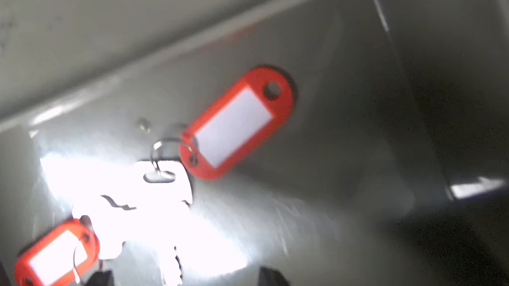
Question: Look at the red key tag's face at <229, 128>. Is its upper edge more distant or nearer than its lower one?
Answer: Nearer

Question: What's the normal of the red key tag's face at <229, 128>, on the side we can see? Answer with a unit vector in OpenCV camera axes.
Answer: x=0.03, y=0.27, z=-0.96

